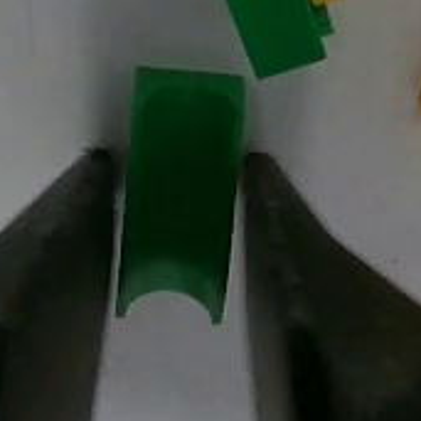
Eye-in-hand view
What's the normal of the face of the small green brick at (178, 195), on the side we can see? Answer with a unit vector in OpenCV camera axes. x=-0.01, y=0.44, z=-0.90
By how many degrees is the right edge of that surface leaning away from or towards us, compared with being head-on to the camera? Towards us by 2 degrees
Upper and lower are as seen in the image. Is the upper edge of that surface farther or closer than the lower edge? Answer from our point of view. Closer
